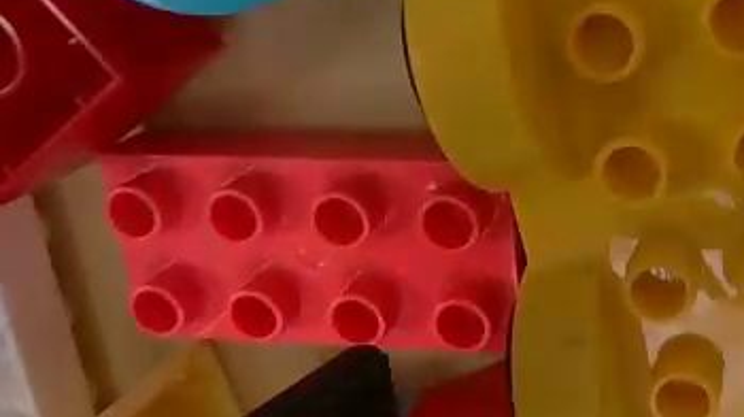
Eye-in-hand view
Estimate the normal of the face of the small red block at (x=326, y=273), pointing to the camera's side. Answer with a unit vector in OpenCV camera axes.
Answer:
(-0.45, 0.37, -0.81)
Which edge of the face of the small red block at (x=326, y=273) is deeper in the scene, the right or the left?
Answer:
the left edge
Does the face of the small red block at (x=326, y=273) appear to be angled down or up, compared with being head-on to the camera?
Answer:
down
